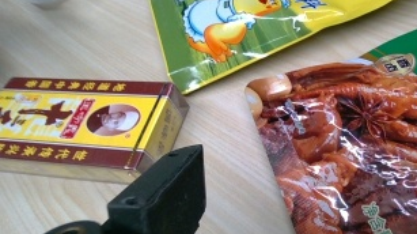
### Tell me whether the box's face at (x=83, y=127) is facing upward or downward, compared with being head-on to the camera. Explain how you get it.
Normal (right, down, forward): (-0.33, -0.58, -0.75)
Result: Up

